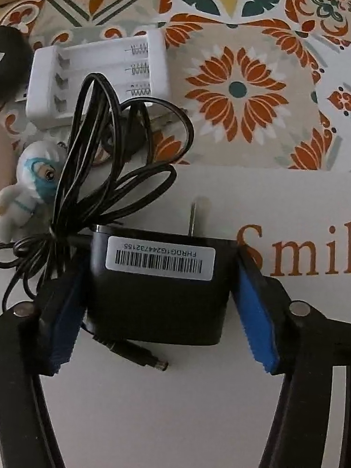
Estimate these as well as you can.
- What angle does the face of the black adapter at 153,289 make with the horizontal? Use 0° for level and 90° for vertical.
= 14 degrees
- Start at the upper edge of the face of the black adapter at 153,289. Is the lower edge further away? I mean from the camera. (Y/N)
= Y
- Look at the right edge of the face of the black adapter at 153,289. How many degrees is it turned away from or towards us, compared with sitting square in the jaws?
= 0 degrees
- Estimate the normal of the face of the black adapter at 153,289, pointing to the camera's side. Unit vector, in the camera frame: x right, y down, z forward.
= [0.05, 0.16, -0.99]
